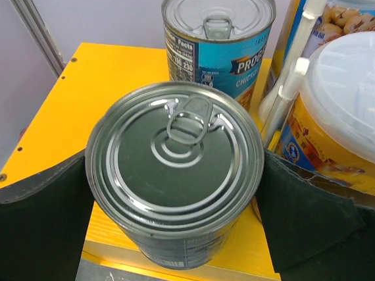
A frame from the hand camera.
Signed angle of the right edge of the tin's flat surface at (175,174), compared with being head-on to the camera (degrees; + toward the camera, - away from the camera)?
3
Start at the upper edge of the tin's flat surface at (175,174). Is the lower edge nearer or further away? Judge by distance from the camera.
nearer
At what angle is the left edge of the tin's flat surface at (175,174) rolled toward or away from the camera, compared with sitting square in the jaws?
2° away from the camera
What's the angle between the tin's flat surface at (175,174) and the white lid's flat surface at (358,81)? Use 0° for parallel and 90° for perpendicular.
3°
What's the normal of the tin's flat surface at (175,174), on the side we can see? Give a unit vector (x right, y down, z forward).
(0.00, -0.52, -0.85)
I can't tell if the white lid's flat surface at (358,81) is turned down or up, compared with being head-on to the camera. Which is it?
up
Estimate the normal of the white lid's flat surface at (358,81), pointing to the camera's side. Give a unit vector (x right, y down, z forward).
(0.00, -0.48, -0.88)
